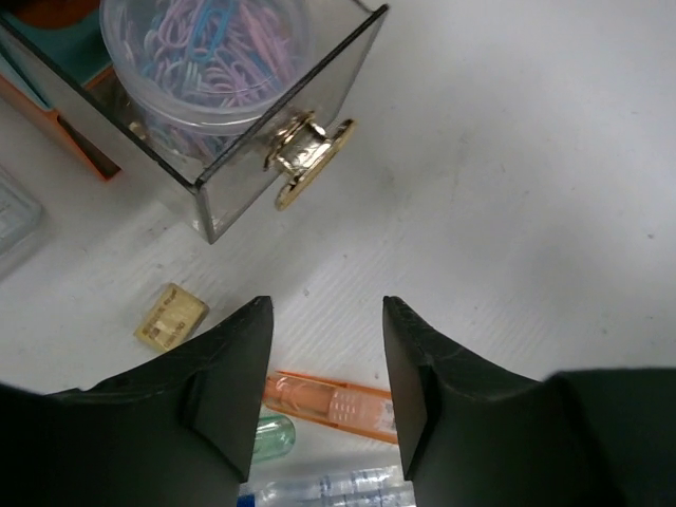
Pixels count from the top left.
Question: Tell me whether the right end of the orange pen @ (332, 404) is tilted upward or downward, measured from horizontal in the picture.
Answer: Downward

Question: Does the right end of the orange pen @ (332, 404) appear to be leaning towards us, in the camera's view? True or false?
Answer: False

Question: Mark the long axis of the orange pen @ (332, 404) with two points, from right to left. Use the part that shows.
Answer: (402, 421) and (265, 387)

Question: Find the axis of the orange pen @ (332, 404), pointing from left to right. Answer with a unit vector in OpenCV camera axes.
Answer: x=0.96, y=0.27, z=0.08

